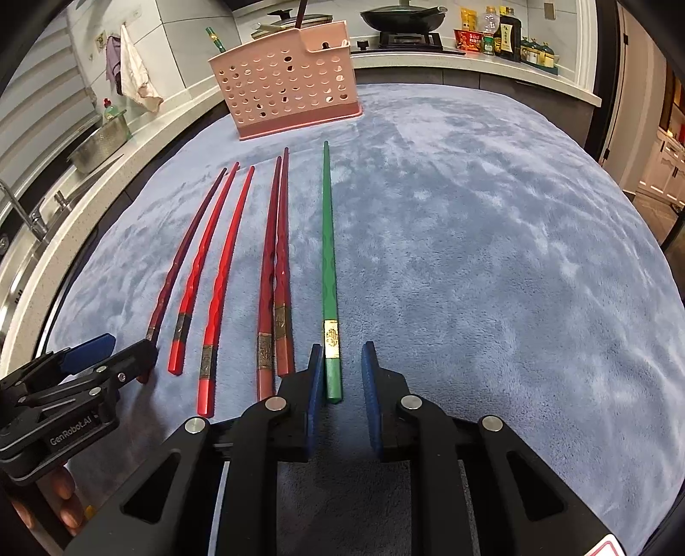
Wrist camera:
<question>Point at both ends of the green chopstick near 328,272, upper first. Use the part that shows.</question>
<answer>326,141 and 333,403</answer>
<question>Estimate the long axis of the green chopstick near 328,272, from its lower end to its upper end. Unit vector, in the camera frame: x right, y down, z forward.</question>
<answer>[-0.05, -0.80, 0.60]</answer>
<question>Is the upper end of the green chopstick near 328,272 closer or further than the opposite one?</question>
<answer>Further.</answer>
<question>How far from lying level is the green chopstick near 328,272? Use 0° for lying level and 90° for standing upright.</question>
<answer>0°.</answer>
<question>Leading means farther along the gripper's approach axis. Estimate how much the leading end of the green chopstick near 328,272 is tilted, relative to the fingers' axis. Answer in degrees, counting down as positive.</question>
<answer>-40</answer>
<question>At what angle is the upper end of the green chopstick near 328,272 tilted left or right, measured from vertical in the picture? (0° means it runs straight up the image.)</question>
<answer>Left by 2°.</answer>
